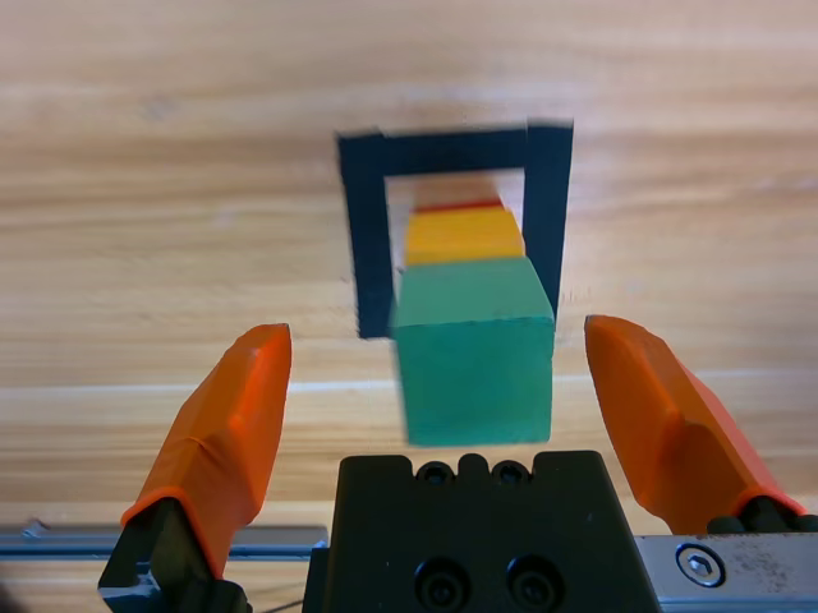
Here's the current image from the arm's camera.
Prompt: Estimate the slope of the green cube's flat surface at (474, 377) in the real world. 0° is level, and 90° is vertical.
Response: 3°.

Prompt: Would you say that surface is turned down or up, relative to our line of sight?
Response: Down.

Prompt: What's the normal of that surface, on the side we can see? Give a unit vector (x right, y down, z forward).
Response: [-0.04, 0.38, -0.92]

